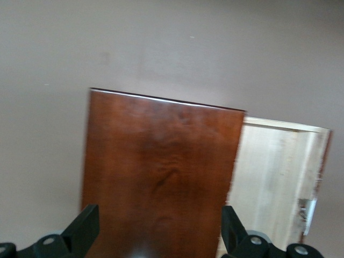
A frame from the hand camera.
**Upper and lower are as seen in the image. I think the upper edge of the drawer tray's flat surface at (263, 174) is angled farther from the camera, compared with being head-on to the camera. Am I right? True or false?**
false

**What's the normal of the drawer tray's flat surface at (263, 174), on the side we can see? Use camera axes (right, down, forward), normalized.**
[0.02, 0.18, -0.98]

